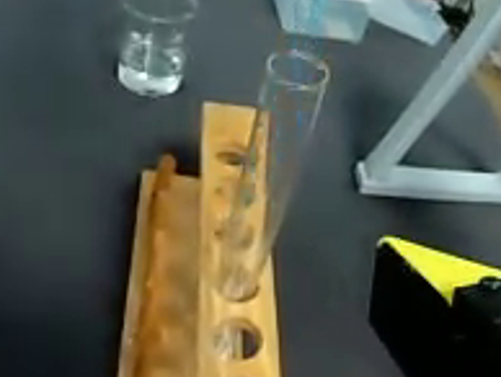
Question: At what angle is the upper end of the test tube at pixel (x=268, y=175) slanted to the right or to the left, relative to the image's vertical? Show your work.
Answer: Ends: upper (x=304, y=50); lower (x=228, y=299)
Result: 17 degrees to the right.

